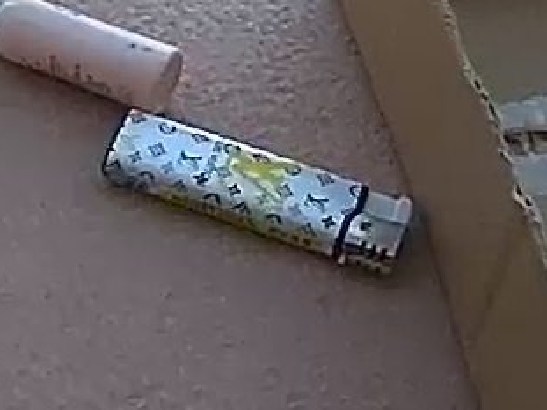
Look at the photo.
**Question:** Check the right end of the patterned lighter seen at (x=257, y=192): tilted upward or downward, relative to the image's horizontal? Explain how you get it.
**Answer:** Ends: right (x=404, y=242); left (x=109, y=143)
Result: Down.

